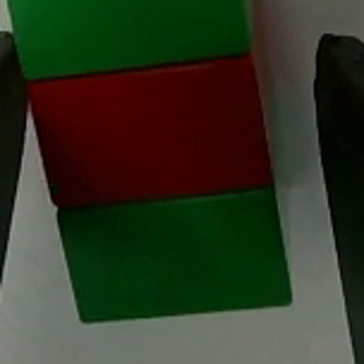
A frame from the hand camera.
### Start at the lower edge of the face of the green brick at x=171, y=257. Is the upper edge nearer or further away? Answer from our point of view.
Nearer.

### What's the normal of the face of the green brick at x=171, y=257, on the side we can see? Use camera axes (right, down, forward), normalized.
[-0.08, 0.46, -0.88]

